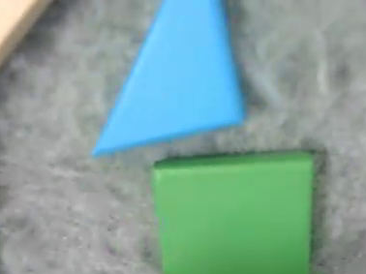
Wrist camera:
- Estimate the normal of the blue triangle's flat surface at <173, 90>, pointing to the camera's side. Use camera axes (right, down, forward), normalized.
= (-0.10, 0.30, -0.95)
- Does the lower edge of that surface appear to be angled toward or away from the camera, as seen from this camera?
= Away.
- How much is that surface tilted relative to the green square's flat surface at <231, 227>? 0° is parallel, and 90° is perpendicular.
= 1°.
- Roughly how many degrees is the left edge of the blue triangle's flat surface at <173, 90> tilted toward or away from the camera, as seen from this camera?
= 7° away.
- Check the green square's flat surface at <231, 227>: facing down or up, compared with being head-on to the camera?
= Down.
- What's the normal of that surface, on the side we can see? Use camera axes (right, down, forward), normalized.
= (-0.10, 0.28, -0.96)
